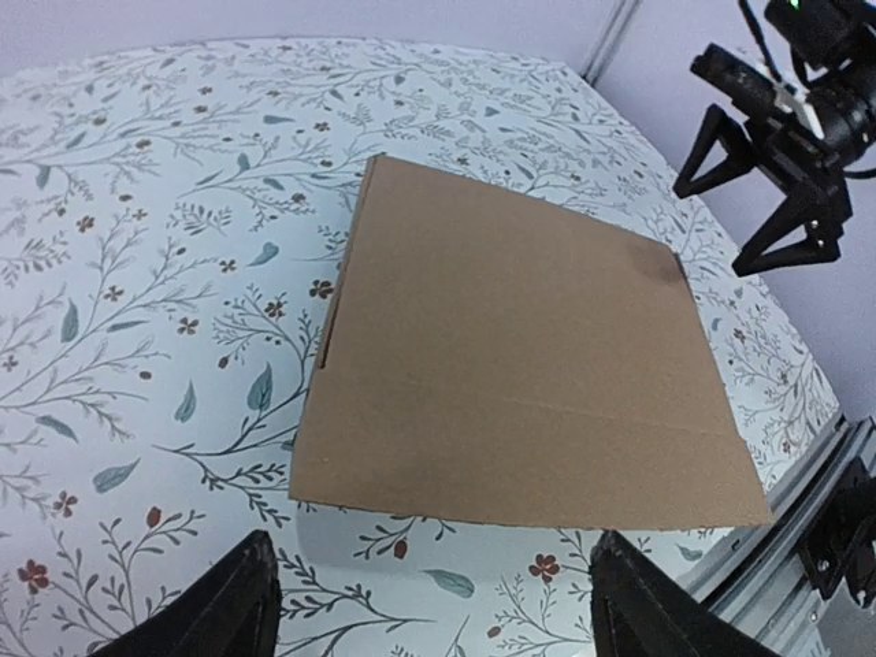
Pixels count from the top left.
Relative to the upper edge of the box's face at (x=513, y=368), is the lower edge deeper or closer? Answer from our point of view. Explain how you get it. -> Normal (right, down, forward): x=0.28, y=-0.62, z=-0.73
Result: Closer
